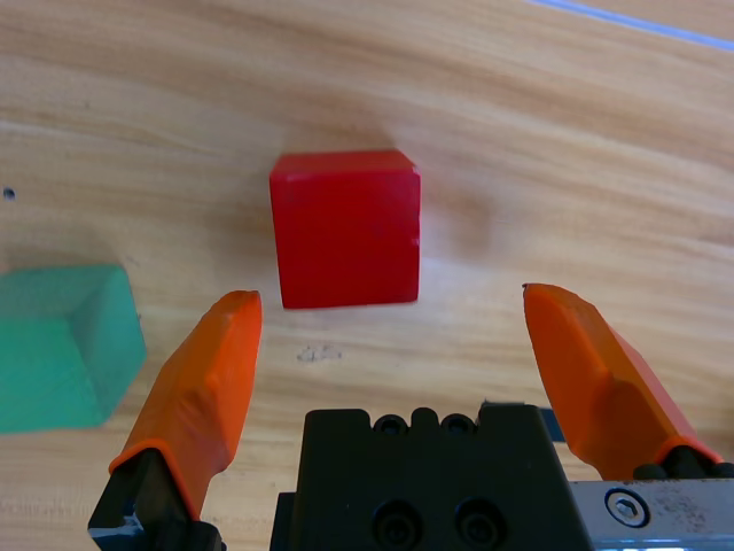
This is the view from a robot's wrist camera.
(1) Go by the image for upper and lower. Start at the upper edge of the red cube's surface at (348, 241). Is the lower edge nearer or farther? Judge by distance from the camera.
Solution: farther
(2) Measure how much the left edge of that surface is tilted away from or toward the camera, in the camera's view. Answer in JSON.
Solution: {"direction": "toward", "degrees": 3}
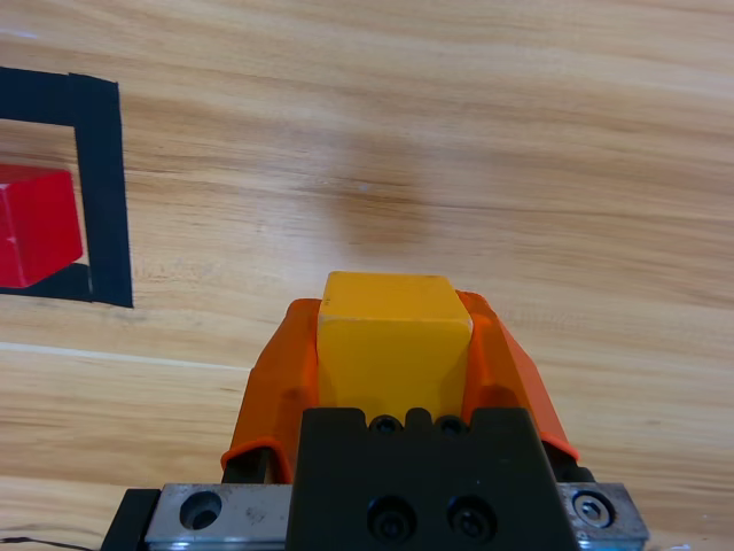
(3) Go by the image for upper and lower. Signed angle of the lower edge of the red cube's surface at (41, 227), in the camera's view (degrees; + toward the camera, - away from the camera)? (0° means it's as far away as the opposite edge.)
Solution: -6
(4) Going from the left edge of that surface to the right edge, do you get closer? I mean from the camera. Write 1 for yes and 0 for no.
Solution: 0
